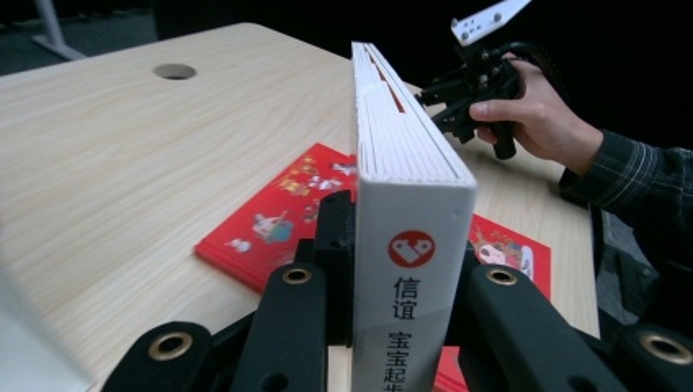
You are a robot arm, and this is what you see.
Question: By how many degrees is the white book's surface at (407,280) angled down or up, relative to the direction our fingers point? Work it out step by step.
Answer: Normal (right, down, forward): x=-0.04, y=0.44, z=-0.90
Fingers: x=0.00, y=-0.30, z=0.95
Result: 9° down.

